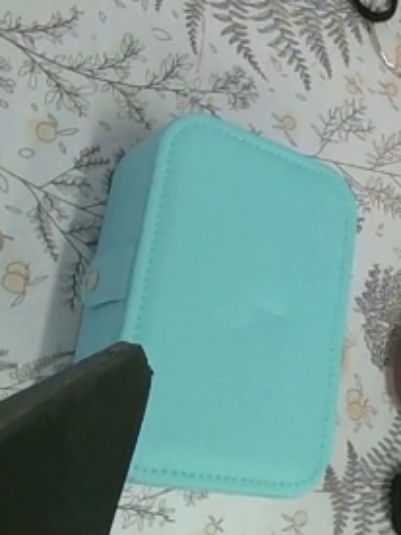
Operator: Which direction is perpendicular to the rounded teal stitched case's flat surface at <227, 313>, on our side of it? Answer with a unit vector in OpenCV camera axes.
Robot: x=0.48, y=-0.15, z=-0.86
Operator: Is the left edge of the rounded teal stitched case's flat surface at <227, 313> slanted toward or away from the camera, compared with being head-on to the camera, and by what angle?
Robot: 31° toward.
